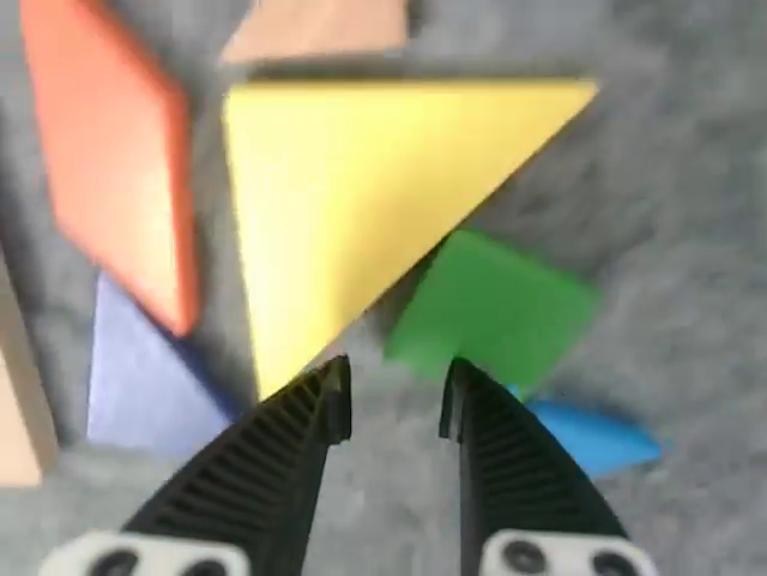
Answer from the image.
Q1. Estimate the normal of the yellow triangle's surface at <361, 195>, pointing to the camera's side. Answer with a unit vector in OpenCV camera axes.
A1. [-0.06, 0.42, -0.90]

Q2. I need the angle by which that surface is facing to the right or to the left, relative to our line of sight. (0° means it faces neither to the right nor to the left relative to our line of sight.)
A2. 6° left

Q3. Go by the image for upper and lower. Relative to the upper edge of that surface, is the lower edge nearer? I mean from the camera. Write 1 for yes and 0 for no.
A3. 0

